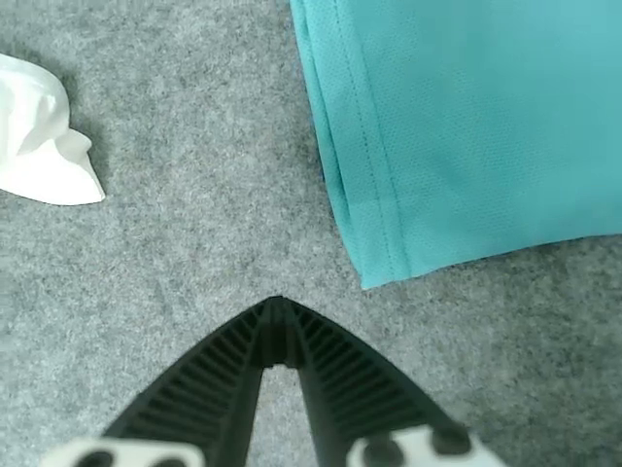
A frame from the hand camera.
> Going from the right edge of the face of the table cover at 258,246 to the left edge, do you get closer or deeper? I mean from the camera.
deeper
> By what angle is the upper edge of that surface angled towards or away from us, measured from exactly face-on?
10 degrees towards
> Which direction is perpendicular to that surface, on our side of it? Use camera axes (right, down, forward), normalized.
x=-0.10, y=0.15, z=-0.98
